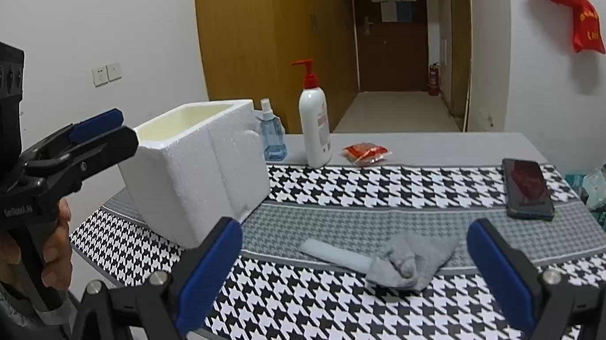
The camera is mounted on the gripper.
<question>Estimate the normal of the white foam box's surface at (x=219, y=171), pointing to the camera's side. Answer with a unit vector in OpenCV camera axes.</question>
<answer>x=0.89, y=0.09, z=-0.46</answer>
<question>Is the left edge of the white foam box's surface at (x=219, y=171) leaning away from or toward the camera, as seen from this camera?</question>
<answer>toward the camera</answer>
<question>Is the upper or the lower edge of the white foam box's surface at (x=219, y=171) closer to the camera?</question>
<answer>the upper edge</answer>
